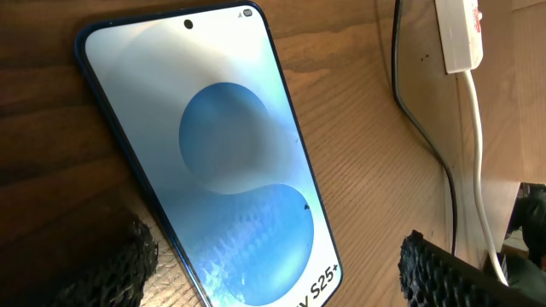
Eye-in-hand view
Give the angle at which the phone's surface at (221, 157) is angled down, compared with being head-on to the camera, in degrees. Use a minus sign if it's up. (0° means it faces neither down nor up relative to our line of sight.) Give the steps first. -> Normal (right, down, forward): (0.62, -0.02, -0.78)
Result: -1
